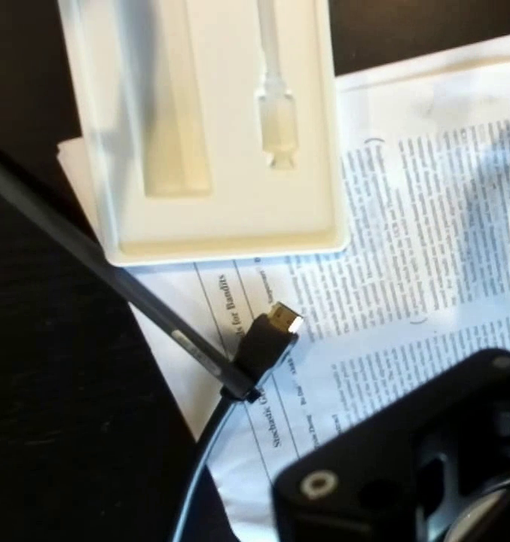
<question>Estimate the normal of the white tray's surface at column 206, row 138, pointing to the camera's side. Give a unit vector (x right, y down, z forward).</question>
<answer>(-0.15, 0.21, -0.97)</answer>
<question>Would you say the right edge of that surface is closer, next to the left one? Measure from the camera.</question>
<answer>Yes.</answer>
